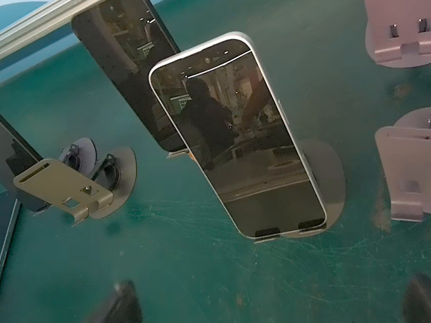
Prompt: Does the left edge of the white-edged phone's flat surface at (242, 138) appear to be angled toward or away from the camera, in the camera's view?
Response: Away.

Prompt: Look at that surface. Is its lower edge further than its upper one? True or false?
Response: True.

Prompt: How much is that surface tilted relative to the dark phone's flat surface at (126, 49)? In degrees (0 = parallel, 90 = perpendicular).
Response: 5 degrees.

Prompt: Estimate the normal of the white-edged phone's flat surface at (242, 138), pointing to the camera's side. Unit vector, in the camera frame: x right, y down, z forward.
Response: x=-0.24, y=0.63, z=-0.74

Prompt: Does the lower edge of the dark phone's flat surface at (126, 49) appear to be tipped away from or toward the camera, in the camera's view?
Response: Away.

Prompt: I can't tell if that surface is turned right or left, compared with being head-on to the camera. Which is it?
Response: Left.

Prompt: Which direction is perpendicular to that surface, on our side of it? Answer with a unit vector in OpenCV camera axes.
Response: x=-0.18, y=0.68, z=-0.71

